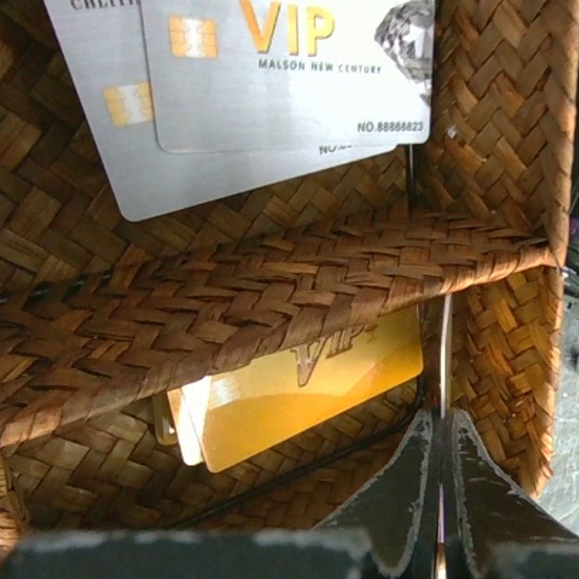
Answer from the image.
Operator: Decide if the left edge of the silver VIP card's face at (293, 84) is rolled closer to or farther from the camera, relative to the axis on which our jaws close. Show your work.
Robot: Normal (right, down, forward): x=0.44, y=0.27, z=-0.86
Line between the fingertips: x=0.97, y=-0.01, z=-0.25
Result: Closer to the camera
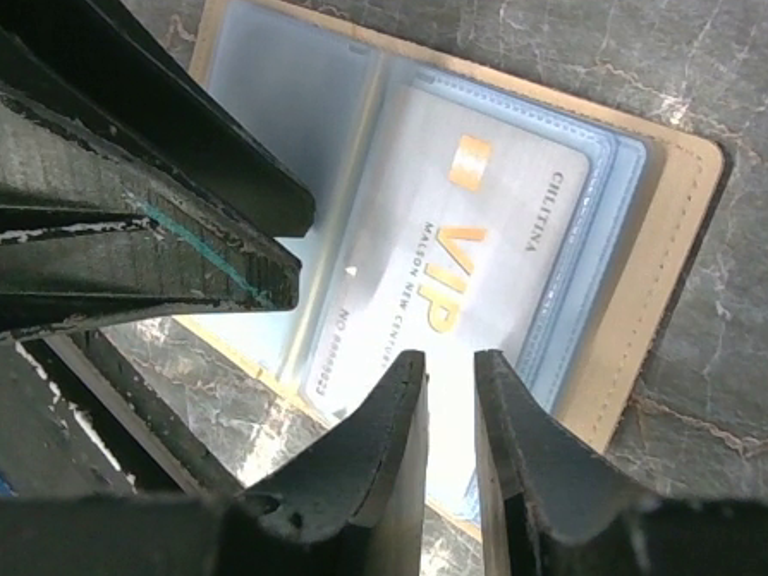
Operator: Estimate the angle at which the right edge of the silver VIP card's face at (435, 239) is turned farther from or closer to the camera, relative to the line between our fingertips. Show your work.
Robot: Normal (right, down, forward): x=-0.64, y=0.06, z=-0.76
Line between the fingertips: x=0.99, y=0.00, z=-0.10
Result: 34° closer to the camera
